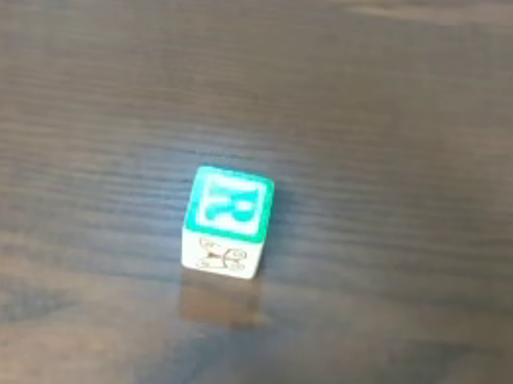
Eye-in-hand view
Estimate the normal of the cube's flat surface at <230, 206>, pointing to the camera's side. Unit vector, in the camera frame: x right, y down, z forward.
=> (0.12, -0.50, -0.86)
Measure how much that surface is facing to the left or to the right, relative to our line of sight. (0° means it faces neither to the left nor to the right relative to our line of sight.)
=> 5° to the right.
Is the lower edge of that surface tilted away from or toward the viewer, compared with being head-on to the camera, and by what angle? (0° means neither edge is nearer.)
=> 29° toward the viewer.
